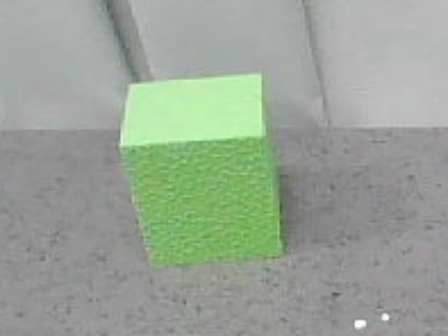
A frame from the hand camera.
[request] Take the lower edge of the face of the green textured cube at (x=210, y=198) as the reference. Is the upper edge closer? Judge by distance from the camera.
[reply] yes
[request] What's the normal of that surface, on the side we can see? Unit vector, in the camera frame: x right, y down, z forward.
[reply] [0.00, 0.48, -0.88]
